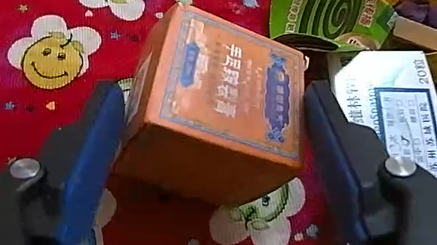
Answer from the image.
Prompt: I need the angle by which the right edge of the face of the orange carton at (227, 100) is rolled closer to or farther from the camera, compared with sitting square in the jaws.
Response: 22° farther.

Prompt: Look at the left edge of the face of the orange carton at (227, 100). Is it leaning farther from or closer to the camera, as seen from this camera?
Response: Closer.

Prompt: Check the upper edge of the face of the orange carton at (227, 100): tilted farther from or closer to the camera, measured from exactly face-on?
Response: Farther.

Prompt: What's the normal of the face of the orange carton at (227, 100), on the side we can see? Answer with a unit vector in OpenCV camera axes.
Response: x=0.39, y=-0.32, z=-0.86

